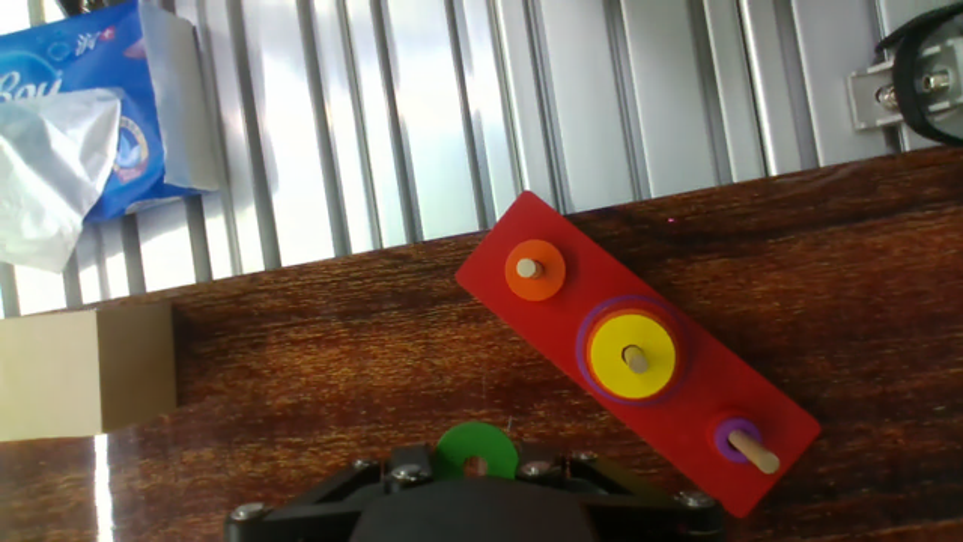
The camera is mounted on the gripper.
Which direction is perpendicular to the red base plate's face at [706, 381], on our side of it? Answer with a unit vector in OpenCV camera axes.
[-0.16, 0.02, -0.99]
